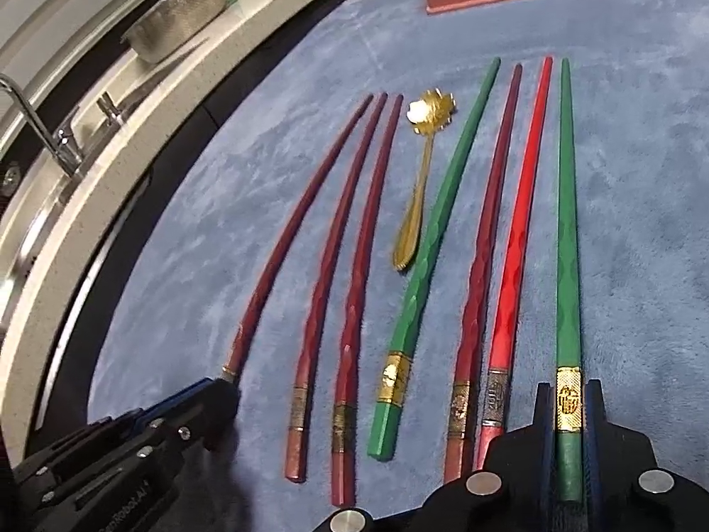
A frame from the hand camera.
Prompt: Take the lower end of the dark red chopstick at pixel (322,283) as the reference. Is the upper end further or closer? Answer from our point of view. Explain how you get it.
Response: Ends: upper (384,93); lower (294,481)
Axis, lower to upper (right, down, forward): x=0.18, y=-0.82, z=0.54
Result: Further.

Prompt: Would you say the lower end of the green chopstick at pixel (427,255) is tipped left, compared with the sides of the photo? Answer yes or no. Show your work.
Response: Ends: lower (378,460); upper (499,57)
Result: Yes.

